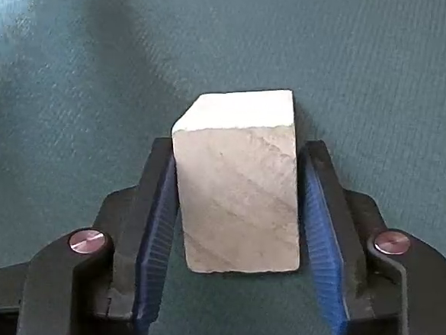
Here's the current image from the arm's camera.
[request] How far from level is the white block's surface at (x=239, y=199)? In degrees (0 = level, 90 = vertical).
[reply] 42 degrees
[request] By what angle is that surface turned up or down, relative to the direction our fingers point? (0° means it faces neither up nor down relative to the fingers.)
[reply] up by 14 degrees
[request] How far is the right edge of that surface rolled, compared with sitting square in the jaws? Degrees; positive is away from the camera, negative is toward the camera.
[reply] -4
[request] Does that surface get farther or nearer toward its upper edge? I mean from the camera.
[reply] nearer
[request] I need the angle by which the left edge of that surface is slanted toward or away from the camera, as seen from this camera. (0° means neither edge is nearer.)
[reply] away from the camera by 4 degrees
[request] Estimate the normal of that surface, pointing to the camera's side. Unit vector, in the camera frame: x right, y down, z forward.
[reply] [-0.10, 0.30, -0.95]
